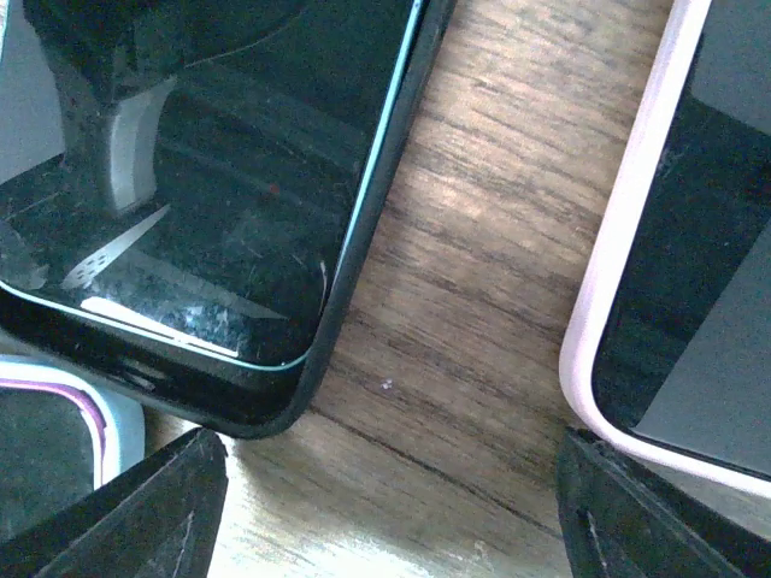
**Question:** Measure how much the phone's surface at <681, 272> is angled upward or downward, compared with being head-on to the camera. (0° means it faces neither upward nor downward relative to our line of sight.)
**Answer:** downward by 2 degrees

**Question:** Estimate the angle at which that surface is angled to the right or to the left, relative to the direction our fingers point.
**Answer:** to the left by 5 degrees

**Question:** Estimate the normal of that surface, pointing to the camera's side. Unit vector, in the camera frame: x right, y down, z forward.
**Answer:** x=-0.10, y=0.06, z=-0.99

